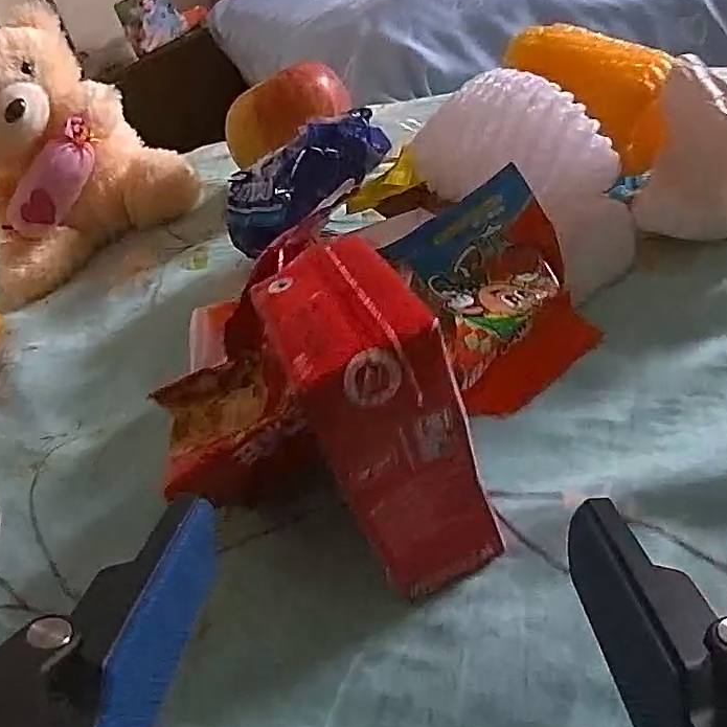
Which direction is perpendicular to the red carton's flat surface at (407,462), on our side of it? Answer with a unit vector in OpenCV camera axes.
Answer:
(0.25, 0.53, -0.81)
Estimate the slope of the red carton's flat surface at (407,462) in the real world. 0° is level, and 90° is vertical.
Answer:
89°
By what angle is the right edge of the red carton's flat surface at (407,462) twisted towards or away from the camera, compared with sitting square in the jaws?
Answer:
away from the camera by 16°
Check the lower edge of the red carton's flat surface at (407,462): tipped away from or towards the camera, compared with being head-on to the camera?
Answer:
away from the camera
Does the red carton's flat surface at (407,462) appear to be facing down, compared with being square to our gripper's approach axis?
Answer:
yes
